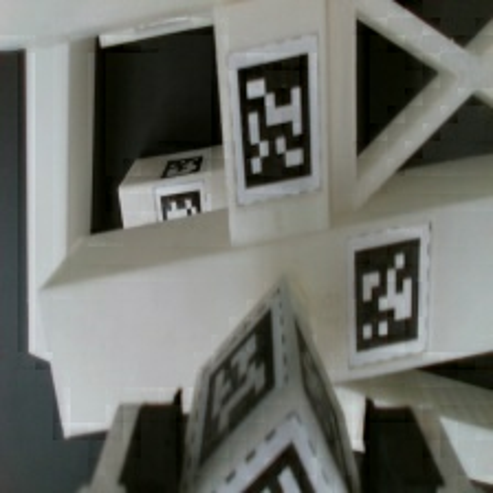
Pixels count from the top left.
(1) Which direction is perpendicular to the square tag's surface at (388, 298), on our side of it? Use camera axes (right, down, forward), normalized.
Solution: x=-0.01, y=0.27, z=-0.96
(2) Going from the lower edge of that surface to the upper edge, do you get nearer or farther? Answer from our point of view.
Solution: Nearer.
